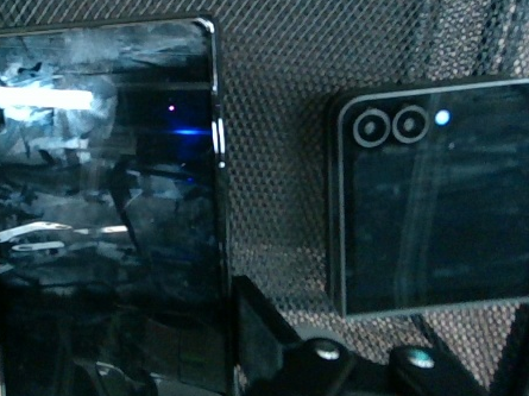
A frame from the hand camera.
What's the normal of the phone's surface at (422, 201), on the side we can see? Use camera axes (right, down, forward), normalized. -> (0.25, 0.36, -0.90)
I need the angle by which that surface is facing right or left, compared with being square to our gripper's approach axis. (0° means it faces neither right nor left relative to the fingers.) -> right by 1 deg
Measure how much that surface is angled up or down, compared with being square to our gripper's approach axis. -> down by 4 deg
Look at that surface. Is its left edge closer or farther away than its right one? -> closer
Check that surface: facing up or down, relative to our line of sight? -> down
